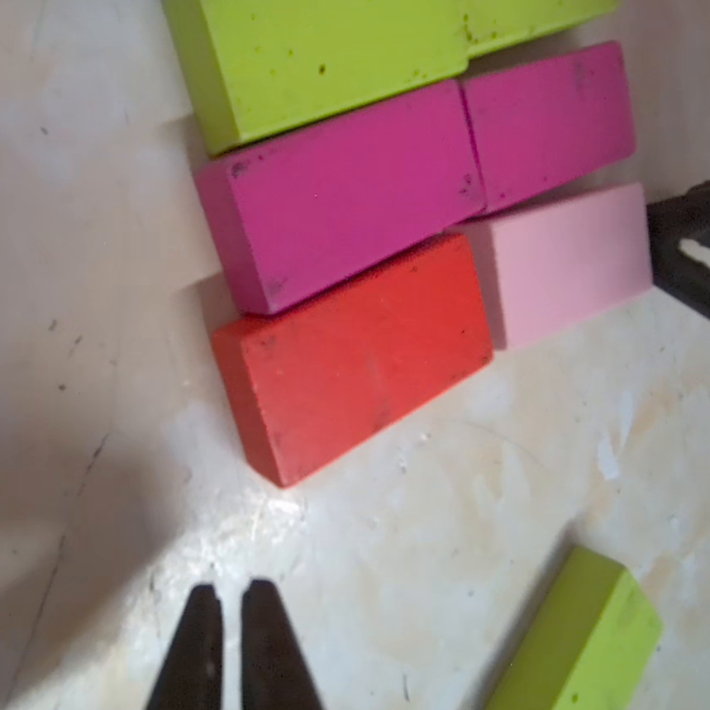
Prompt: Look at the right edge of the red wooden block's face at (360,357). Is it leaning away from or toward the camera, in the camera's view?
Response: away from the camera

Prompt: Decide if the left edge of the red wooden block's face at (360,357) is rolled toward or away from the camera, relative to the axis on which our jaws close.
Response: toward the camera

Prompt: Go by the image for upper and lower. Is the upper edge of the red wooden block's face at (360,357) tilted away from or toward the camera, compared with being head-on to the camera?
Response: toward the camera

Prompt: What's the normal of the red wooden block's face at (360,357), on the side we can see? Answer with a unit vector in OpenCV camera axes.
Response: x=0.61, y=0.11, z=-0.78

